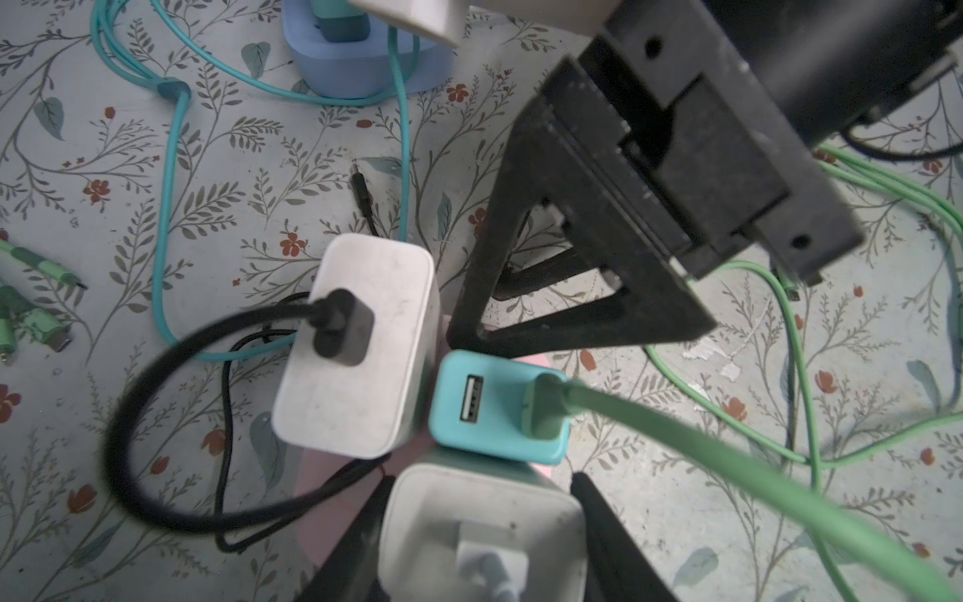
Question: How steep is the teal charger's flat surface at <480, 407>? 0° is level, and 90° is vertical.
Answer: 4°

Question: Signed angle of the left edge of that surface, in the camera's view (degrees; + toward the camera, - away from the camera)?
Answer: -1

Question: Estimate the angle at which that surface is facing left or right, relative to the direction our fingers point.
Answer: left by 2°

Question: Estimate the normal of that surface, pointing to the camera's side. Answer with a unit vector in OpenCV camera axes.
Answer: (-0.01, -0.30, -0.96)

